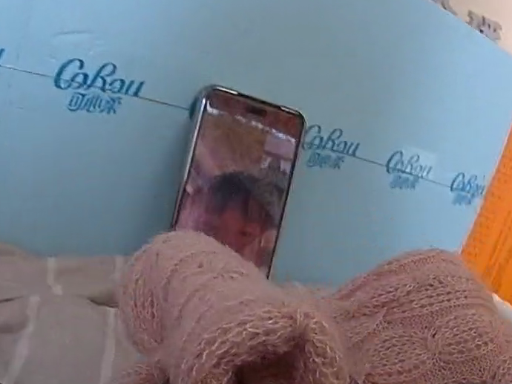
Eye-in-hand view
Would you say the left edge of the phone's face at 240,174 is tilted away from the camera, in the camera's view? nope
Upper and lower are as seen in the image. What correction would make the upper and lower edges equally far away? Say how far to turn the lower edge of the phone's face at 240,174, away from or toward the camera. turn it 2 deg toward the camera
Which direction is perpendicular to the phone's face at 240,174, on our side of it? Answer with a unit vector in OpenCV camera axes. x=0.43, y=0.07, z=-0.90
